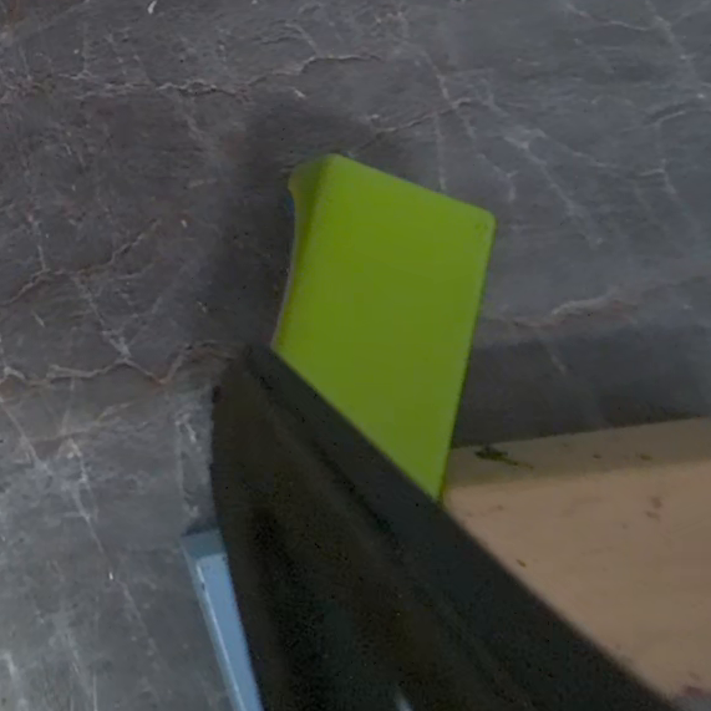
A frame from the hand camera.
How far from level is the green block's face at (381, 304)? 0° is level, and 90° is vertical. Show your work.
Normal (right, down, forward): [0.30, 0.02, -0.95]
Up: [0.28, 0.04, -0.96]
Result: 1 deg

